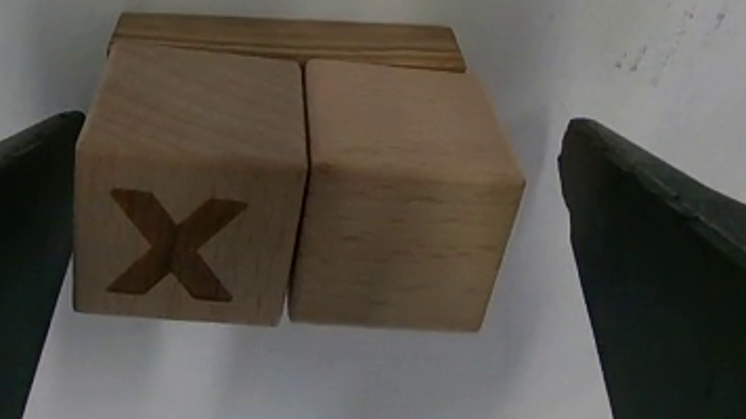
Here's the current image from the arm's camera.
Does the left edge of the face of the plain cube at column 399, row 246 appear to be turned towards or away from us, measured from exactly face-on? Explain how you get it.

Normal (right, down, forward): [0.10, 0.62, -0.78]
Result: towards us

